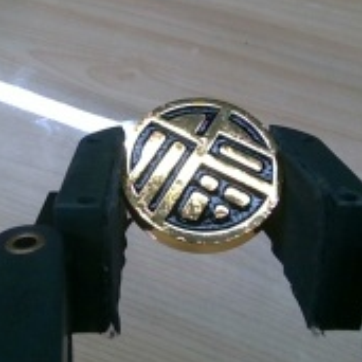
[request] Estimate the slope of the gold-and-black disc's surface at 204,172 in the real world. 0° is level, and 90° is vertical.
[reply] 5 degrees
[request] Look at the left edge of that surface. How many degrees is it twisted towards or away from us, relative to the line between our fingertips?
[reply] 3 degrees away
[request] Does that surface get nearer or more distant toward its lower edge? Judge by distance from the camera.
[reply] nearer
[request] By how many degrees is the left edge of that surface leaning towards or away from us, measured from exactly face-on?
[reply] 3 degrees towards
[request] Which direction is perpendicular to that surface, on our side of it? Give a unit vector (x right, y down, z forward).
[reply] (0.00, -0.42, -0.91)
